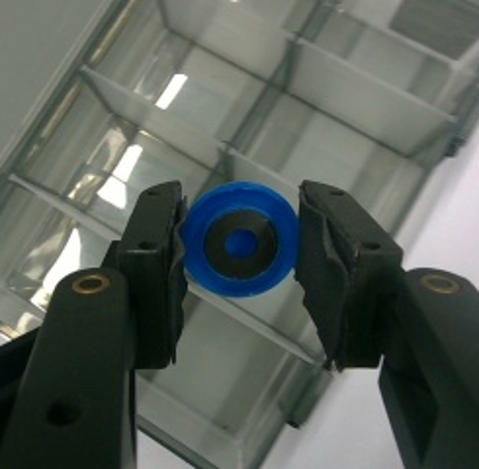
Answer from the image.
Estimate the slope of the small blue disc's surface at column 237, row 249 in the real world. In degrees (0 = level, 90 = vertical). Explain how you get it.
Normal (right, down, forward): x=0.11, y=0.18, z=-0.98
Up: x=0.00, y=-0.11, z=-0.99
Result: 18°
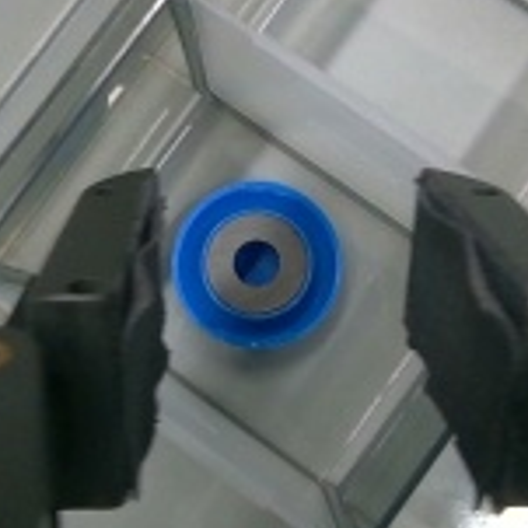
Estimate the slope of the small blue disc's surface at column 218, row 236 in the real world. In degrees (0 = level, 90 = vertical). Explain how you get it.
Normal (right, down, forward): x=-0.02, y=0.00, z=-1.00
Up: x=0.01, y=-0.09, z=-1.00
Result: 6°
